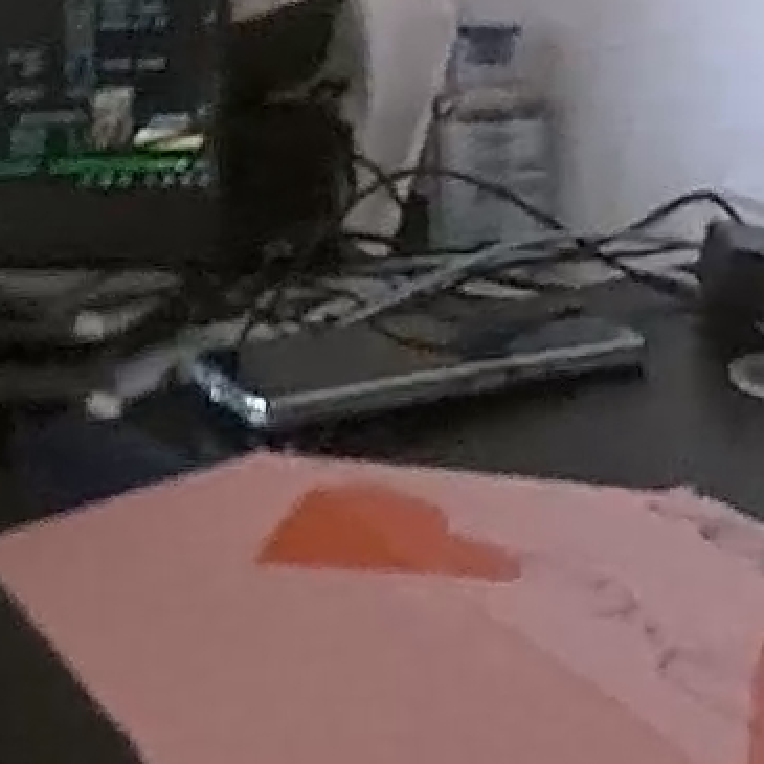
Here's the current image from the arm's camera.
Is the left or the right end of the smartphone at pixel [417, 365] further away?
The right end
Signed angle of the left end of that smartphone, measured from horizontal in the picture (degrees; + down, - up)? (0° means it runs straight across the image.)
7
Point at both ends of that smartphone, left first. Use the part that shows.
[192, 395] and [643, 339]
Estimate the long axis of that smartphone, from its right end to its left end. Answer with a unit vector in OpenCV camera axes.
x=-0.93, y=0.12, z=-0.36
